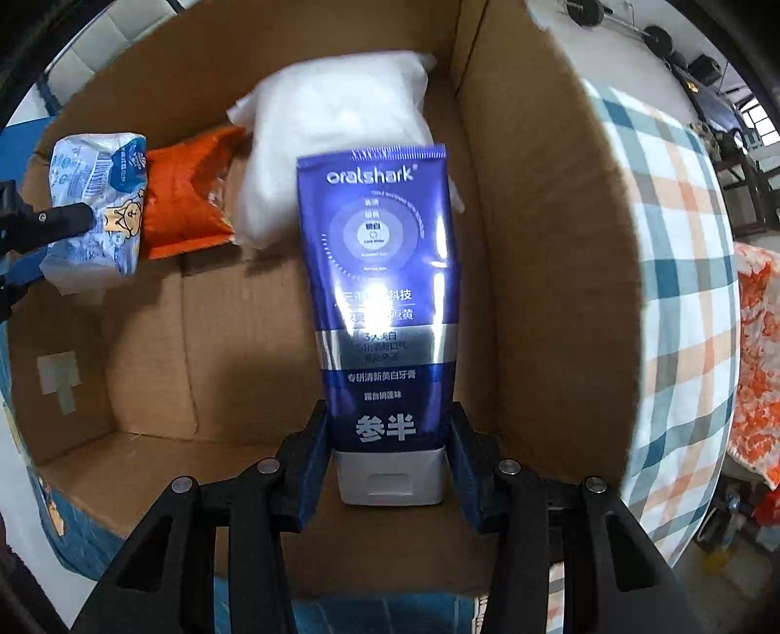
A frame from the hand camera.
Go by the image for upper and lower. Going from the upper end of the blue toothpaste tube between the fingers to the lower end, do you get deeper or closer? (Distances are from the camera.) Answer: Deeper.
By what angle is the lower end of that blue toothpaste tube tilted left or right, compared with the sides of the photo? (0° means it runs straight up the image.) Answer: Right by 3°.
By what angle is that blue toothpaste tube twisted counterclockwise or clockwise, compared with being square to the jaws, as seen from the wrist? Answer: Counterclockwise by 3°.
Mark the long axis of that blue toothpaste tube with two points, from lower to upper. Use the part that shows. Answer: [395, 508] and [375, 144]
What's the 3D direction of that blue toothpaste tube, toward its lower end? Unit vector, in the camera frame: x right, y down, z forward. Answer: (0.05, 0.99, 0.13)
